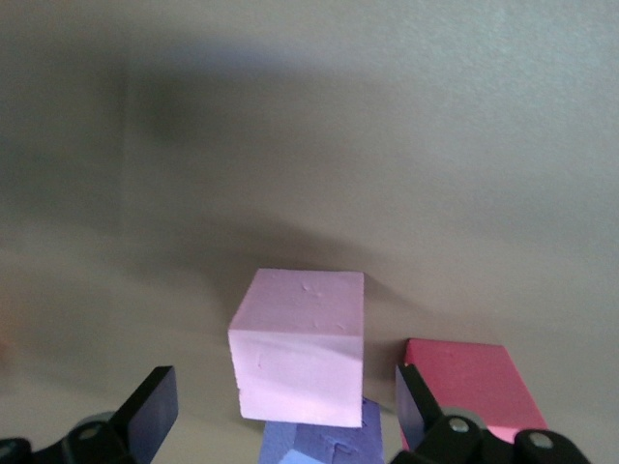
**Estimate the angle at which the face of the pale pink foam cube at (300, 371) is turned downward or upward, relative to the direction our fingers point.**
down by 16°

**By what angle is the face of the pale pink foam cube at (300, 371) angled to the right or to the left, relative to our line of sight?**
left by 10°

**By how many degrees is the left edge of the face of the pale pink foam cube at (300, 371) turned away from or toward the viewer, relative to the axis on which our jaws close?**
away by 6°

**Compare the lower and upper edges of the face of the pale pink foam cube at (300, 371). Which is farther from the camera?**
lower

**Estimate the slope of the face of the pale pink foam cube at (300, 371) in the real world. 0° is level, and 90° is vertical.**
2°

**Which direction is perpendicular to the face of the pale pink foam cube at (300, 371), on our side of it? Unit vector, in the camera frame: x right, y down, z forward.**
[-0.10, 0.38, -0.92]

